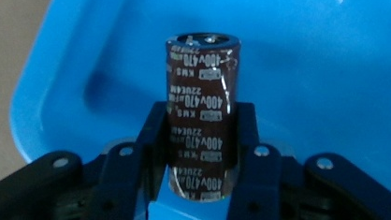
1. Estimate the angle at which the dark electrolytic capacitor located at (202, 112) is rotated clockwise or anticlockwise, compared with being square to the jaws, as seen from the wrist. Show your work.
Ends: lower (202, 201); upper (202, 33)
Axis, upper to lower (right, down, forward): [0.02, 0.92, 0.39]
Fingers: [0.08, -0.37, 0.92]
Result: 1° clockwise
